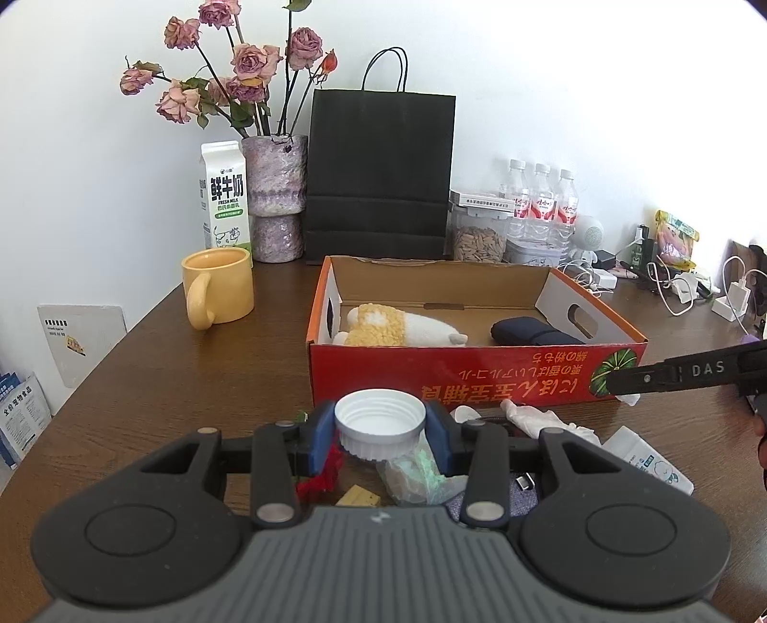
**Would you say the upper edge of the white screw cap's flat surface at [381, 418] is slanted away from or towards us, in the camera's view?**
Away.

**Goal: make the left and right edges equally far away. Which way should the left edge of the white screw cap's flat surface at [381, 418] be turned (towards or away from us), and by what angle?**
Turn it 4 deg away from us.

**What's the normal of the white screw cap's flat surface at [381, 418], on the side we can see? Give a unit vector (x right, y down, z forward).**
(0.04, -0.93, -0.36)

